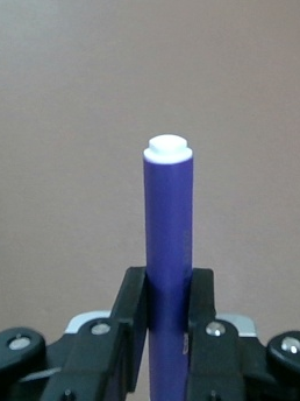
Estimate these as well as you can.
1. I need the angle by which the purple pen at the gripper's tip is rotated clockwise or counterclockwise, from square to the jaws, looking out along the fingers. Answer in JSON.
{"direction": "CW", "degrees": 2}
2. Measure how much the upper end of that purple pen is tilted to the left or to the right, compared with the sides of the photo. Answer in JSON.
{"direction": "none", "degrees": 0}
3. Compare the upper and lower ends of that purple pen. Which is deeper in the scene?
The lower end.
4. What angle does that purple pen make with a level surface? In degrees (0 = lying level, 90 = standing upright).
47°.
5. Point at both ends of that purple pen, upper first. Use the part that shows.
(168, 135) and (169, 400)
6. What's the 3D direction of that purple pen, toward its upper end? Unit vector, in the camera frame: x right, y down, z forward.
[-0.02, -0.92, -0.39]
